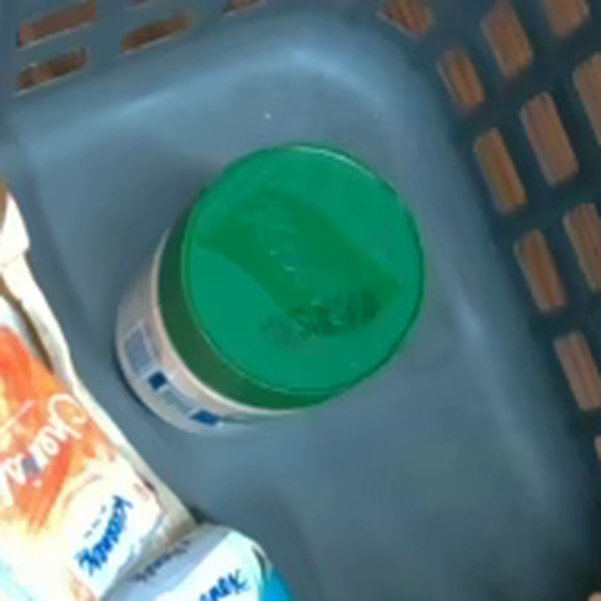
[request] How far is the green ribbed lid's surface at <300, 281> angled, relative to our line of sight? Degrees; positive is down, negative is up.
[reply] -15
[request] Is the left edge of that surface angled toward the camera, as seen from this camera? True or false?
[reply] true
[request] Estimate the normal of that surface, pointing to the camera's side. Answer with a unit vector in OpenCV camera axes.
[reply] (0.26, -0.23, -0.94)
